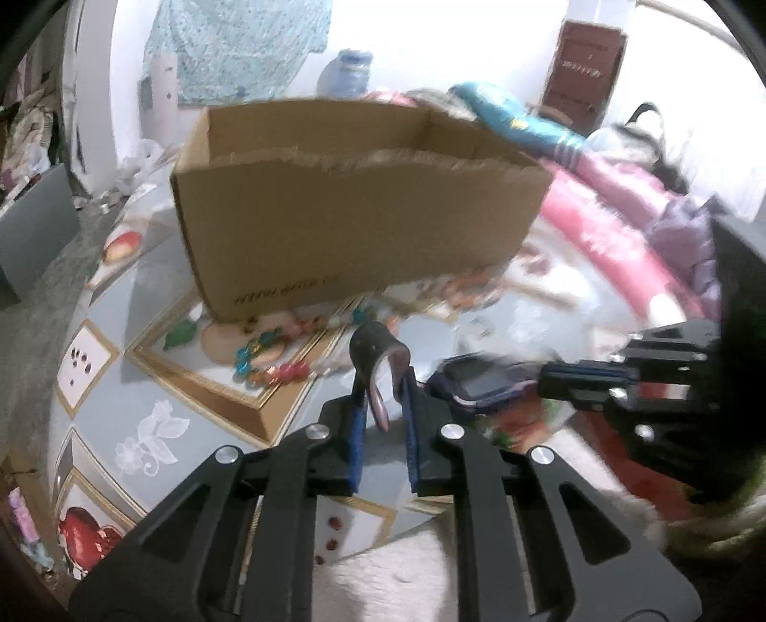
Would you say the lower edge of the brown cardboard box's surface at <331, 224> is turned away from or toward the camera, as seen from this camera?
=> Away from the camera.
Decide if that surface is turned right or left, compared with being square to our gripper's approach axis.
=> Right.
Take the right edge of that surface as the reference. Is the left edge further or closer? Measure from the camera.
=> Closer.
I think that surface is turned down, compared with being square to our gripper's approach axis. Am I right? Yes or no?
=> Yes.
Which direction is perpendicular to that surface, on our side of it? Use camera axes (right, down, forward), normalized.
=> x=0.42, y=0.74, z=-0.52
